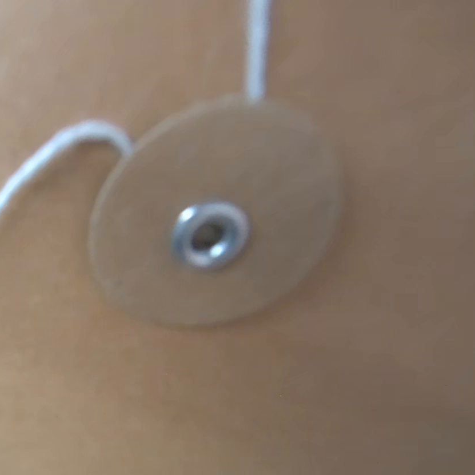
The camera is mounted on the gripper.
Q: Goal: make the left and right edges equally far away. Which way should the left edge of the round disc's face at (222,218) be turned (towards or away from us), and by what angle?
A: Turn it 15 degrees away from us.
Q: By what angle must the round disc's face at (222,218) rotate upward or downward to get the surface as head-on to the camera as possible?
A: Turn it 17 degrees up.
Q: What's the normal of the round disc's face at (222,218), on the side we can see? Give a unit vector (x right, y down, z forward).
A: x=0.28, y=0.32, z=-0.91
